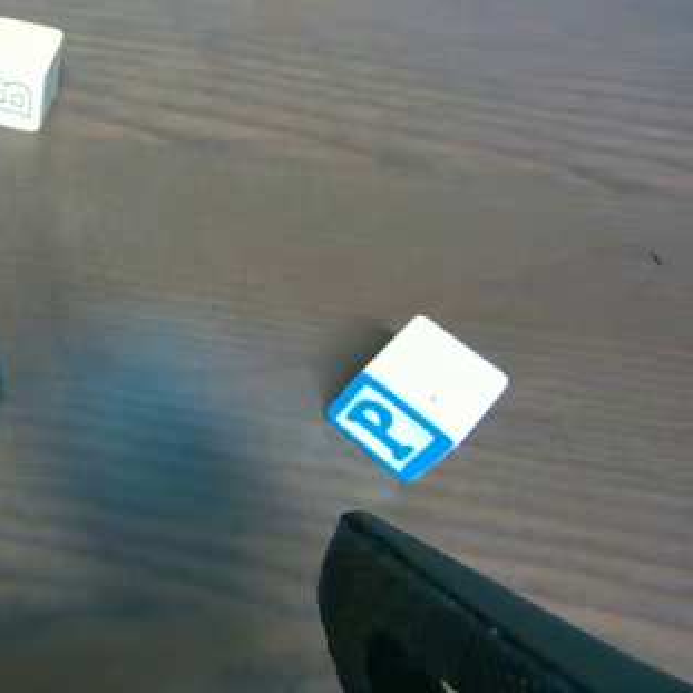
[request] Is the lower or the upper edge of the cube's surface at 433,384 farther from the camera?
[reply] Upper.
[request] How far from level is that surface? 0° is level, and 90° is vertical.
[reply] 2 deg.
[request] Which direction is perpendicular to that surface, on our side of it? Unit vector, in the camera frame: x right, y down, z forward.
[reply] (0.38, -0.50, -0.78)
